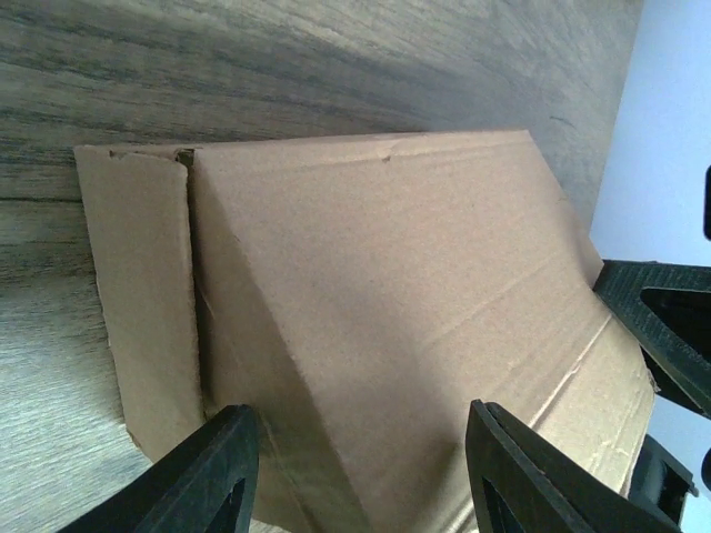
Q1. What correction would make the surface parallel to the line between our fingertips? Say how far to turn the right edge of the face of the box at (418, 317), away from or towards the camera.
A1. Turn it towards the camera by 39°

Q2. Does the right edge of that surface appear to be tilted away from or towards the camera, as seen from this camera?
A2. Away

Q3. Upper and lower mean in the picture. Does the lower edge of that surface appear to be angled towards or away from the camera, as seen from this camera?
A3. Towards

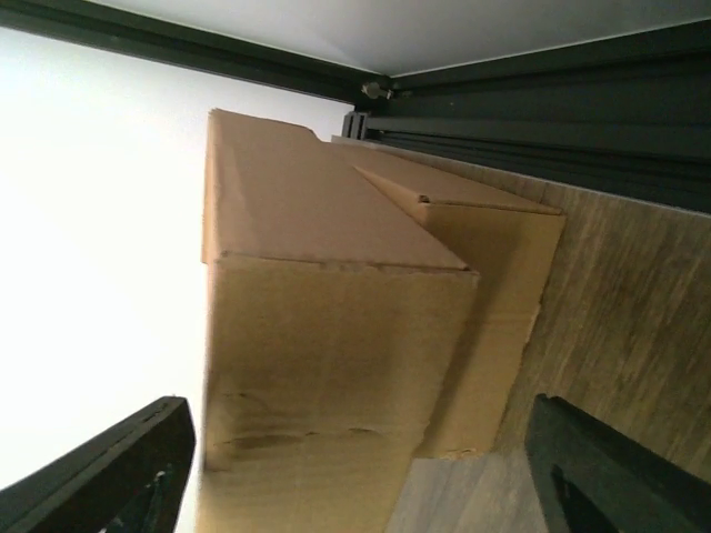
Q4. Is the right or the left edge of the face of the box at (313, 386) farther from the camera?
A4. Right

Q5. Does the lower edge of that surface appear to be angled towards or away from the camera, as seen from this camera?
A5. Away

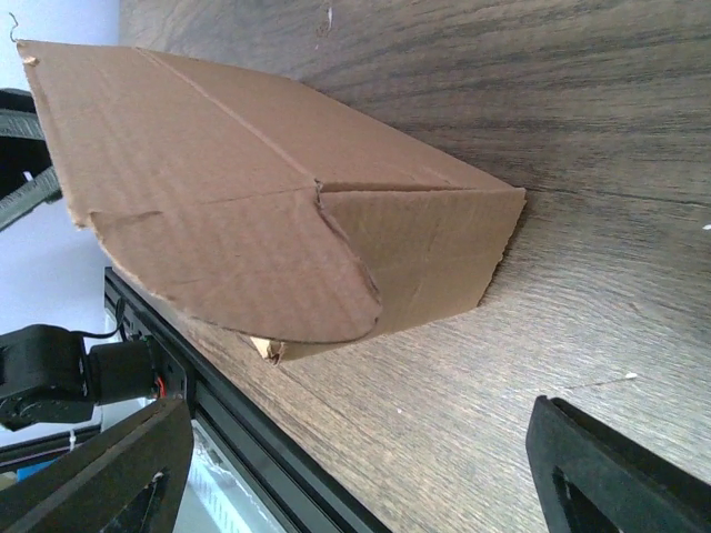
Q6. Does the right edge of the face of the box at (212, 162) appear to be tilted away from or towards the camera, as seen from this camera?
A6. Away

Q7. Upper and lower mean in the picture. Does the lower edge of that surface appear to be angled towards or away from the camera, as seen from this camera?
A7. Towards

